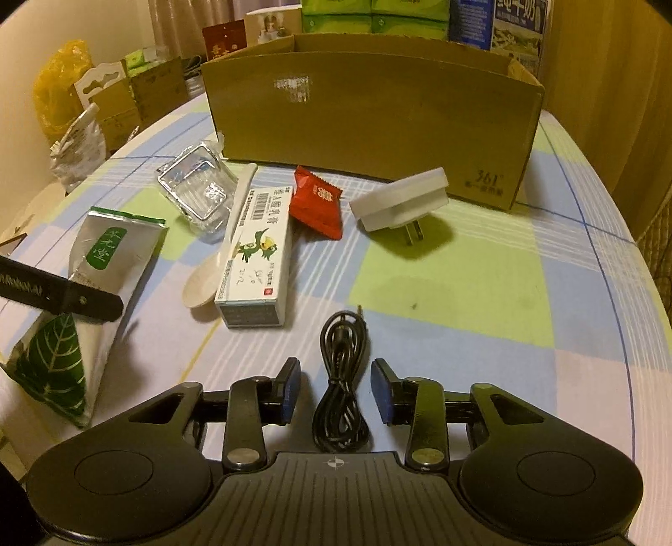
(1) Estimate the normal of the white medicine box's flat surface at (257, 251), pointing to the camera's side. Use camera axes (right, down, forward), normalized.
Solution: x=-0.04, y=-0.69, z=-0.72
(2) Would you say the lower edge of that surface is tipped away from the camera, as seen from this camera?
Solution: No.
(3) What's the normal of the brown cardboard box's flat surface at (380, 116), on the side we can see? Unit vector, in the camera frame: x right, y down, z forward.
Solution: x=-0.36, y=0.72, z=-0.59
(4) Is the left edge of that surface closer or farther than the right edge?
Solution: Farther.
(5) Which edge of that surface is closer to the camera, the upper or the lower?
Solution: The upper edge.
